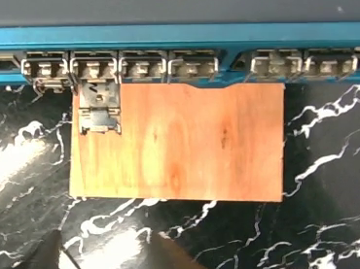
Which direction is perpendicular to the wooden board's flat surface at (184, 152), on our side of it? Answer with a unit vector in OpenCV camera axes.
(0.05, -0.15, -0.99)
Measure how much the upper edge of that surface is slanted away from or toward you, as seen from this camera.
6 degrees away.
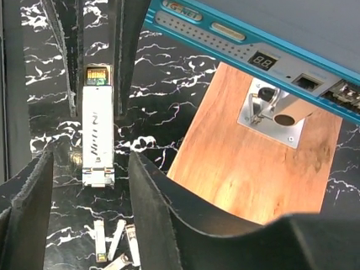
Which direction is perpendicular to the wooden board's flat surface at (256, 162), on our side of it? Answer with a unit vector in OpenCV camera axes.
(0.24, -0.39, -0.89)
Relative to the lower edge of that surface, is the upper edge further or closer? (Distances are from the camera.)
Further.
